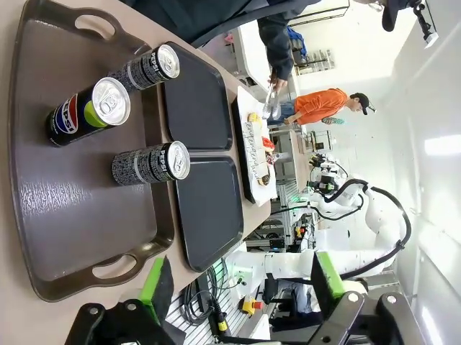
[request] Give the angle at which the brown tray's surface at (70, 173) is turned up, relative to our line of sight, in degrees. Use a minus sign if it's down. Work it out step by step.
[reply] Normal (right, down, forward): (0.91, -0.13, -0.40)
Result: 9
